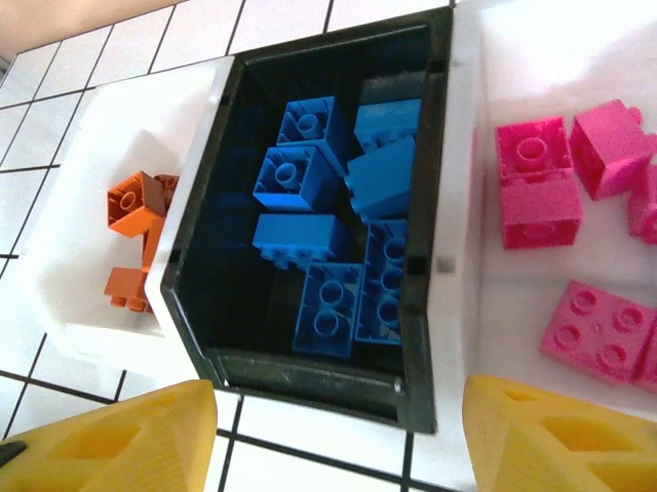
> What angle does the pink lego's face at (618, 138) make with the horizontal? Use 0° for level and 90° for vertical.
3 degrees
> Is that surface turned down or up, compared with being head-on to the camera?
up
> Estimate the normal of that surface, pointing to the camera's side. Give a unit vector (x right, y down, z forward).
[-0.34, -0.37, -0.87]
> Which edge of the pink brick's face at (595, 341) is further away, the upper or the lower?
upper
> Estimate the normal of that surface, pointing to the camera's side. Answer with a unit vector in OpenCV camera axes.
[-0.33, -0.40, -0.86]
